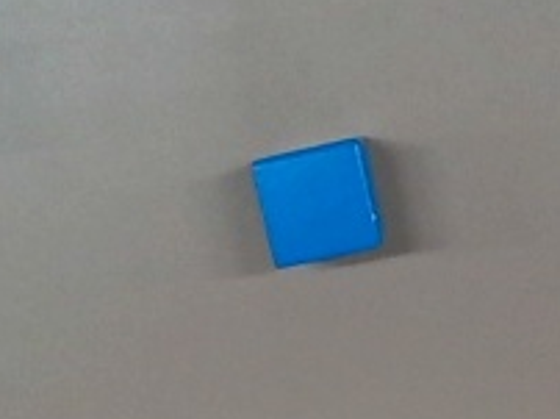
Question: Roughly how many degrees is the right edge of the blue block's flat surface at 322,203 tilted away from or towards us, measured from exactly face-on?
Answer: towards by 7°

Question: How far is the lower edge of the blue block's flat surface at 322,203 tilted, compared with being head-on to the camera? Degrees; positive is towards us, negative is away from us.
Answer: -5

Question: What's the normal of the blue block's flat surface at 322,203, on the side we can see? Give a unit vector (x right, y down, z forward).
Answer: [-0.16, 0.10, -0.98]

